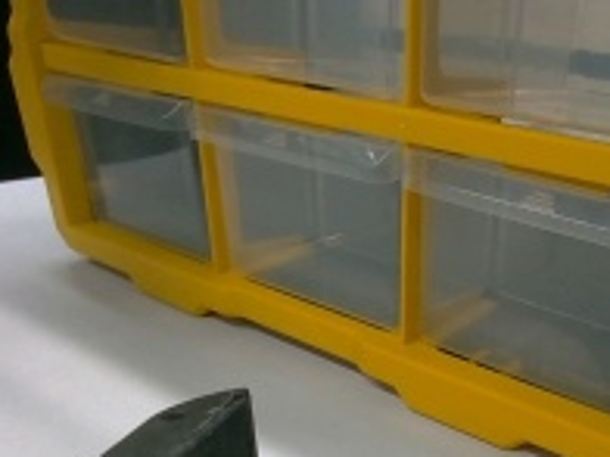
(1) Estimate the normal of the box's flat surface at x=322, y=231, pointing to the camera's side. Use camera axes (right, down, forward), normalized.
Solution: (-0.73, 0.24, -0.64)
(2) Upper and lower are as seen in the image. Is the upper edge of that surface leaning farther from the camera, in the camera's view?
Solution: No
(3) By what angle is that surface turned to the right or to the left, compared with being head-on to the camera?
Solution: Left by 47 degrees
